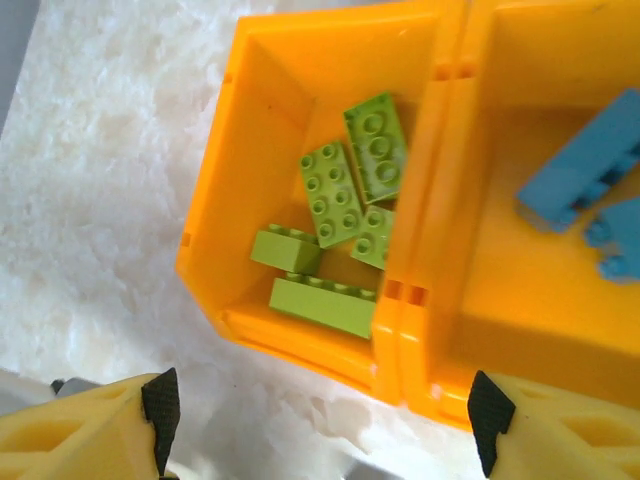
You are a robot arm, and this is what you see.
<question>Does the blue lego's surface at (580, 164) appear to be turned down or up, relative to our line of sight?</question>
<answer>Up</answer>
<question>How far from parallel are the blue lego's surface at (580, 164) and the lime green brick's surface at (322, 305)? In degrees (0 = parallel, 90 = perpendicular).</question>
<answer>2°</answer>
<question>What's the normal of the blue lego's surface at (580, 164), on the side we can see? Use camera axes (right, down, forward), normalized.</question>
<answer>[-0.44, -0.16, -0.88]</answer>
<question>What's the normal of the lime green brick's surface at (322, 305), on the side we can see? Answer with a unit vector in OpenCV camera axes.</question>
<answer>[-0.46, -0.18, -0.87]</answer>
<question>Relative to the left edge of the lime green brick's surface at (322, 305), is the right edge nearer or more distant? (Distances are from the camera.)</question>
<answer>Nearer</answer>
